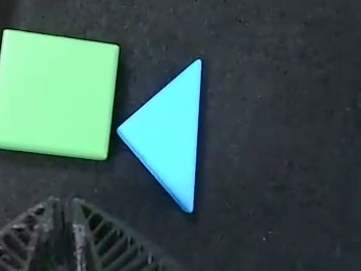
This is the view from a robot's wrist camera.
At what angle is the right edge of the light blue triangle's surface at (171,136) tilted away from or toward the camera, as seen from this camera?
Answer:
Away by 12 deg.
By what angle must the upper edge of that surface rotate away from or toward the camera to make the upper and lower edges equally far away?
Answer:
Turn it toward the camera by 6 deg.
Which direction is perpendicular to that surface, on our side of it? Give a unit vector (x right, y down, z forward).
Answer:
[0.22, -0.10, -0.97]
